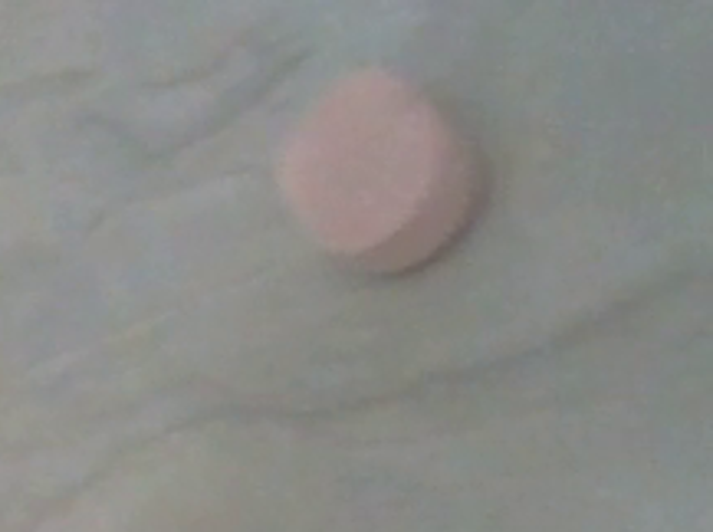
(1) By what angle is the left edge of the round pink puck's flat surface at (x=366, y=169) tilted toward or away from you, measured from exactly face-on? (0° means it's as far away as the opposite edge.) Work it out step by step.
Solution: Normal (right, down, forward): x=-0.55, y=-0.31, z=-0.77
Result: away by 36 degrees
